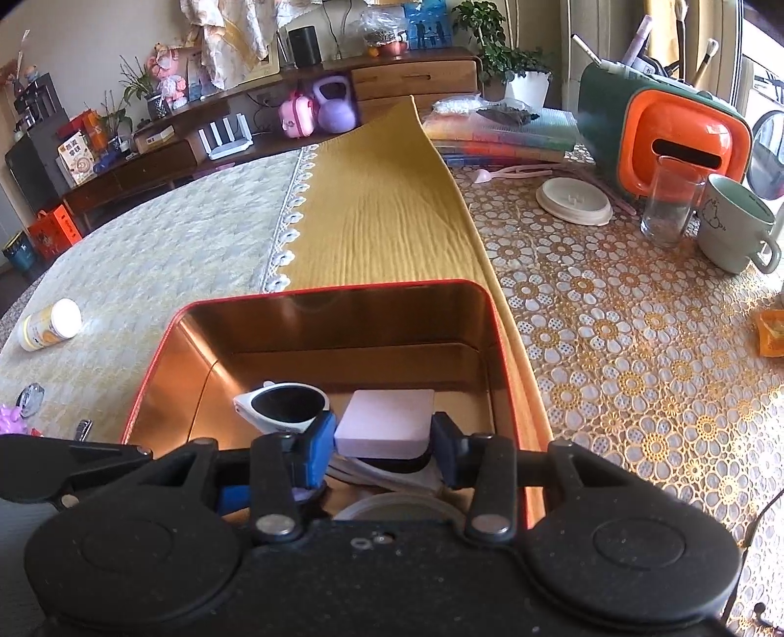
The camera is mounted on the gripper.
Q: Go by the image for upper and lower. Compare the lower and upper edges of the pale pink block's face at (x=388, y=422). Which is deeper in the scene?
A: the upper edge
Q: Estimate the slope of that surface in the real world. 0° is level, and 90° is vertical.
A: 24°
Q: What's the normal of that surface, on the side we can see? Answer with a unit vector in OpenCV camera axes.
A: [-0.08, -0.91, -0.40]
